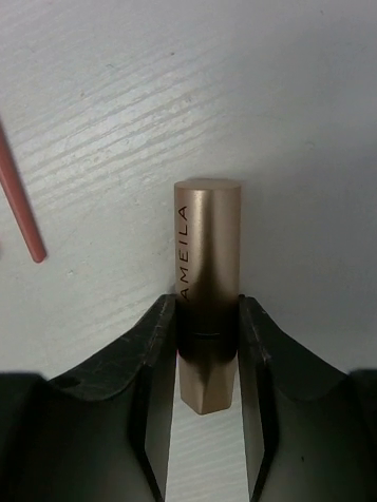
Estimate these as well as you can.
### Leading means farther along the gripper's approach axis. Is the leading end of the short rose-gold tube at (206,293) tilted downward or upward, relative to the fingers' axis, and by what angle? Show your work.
Ends: upper (205,179); lower (207,413)
Axis, lower to upper (right, down, forward): [-0.02, -0.95, -0.30]
Fingers: [0.04, -0.76, 0.65]
Result: 58 deg upward

